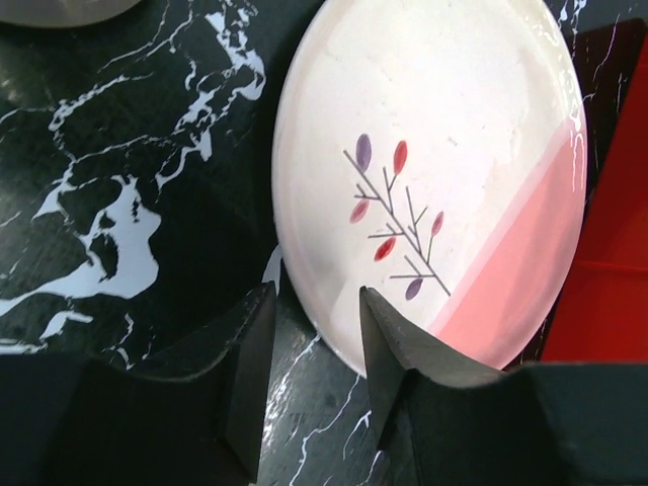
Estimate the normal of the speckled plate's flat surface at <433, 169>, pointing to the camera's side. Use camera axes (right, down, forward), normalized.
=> [0.48, 0.11, -0.87]
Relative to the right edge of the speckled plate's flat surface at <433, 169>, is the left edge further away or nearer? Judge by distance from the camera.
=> Nearer
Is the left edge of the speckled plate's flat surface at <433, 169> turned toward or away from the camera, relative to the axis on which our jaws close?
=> Toward the camera
